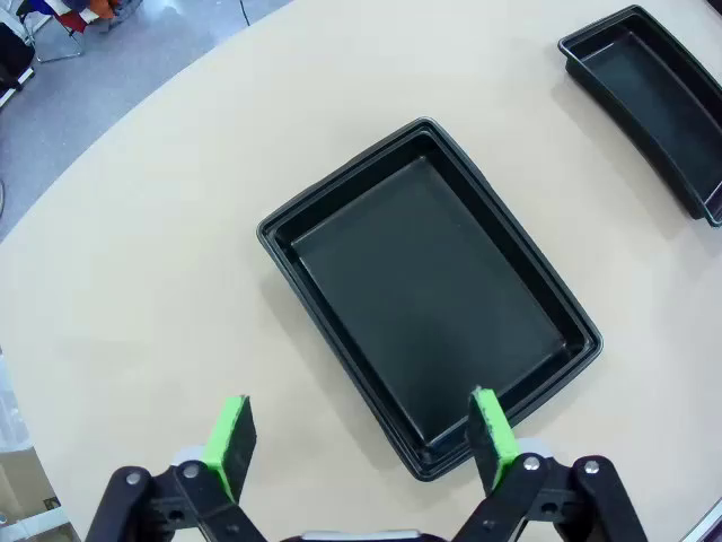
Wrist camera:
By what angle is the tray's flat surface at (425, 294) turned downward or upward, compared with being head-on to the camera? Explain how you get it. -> Normal (right, down, forward): x=-0.12, y=-0.19, z=-0.97
Result: Up by 8°
